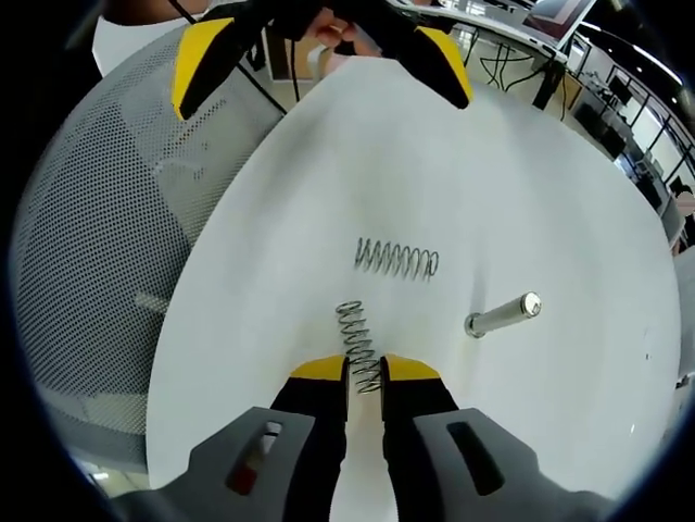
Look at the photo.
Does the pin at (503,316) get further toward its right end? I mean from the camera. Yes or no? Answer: No.
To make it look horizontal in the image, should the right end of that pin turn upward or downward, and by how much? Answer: Turn it 21 deg down.
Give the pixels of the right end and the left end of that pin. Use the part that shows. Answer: (541,300) and (465,329)
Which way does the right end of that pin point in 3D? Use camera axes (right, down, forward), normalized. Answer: [-0.03, -0.40, -0.92]
